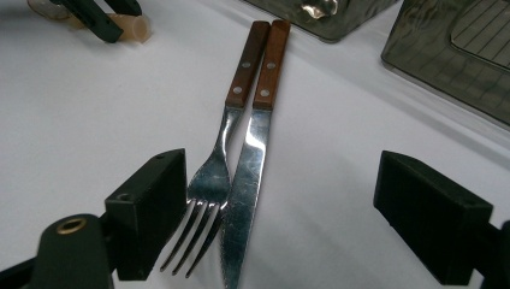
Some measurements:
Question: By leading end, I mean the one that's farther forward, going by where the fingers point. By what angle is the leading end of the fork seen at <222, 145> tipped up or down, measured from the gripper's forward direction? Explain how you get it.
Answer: Ends: upper <260, 19>; lower <184, 277>
Axis, lower to upper (right, down, forward): [0.19, -0.84, 0.51]
Fingers: [-0.01, -0.31, 0.95]
Result: up by 41°

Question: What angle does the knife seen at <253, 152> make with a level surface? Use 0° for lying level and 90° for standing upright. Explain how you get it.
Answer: Ends: upper <281, 20>; lower <224, 287>
Axis, lower to upper (right, down, forward): [0.18, -0.84, 0.52]
Up: [-0.03, -0.59, -0.80]
Result: 4°

